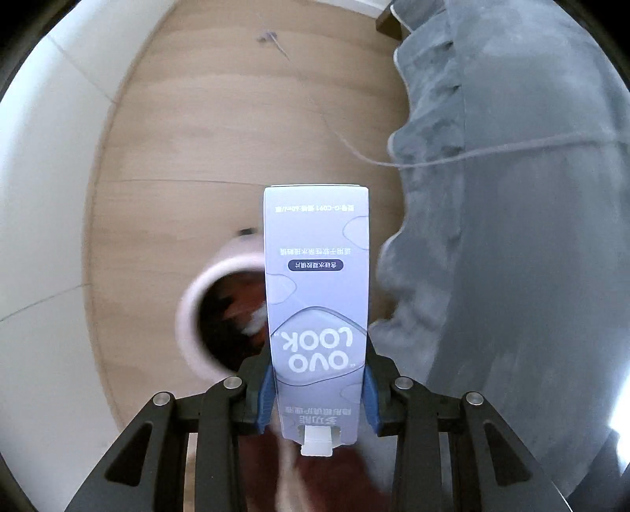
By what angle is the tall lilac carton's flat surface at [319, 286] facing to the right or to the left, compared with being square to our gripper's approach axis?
5 degrees to the left

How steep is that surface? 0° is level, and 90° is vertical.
18 degrees

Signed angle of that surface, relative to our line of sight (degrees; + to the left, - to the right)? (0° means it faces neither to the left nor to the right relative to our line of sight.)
3

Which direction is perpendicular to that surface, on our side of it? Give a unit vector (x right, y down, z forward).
[-0.07, 0.02, -1.00]

